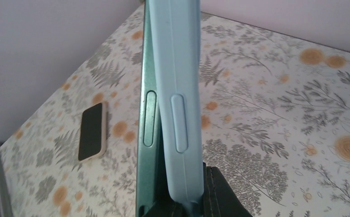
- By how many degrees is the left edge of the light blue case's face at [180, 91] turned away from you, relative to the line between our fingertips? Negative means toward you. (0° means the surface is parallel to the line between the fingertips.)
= -7
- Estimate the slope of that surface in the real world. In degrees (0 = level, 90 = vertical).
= 50°
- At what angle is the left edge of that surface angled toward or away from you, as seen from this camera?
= 1° toward
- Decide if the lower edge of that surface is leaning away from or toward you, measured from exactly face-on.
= Away
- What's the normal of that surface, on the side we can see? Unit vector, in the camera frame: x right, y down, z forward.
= [0.00, 0.25, -0.97]
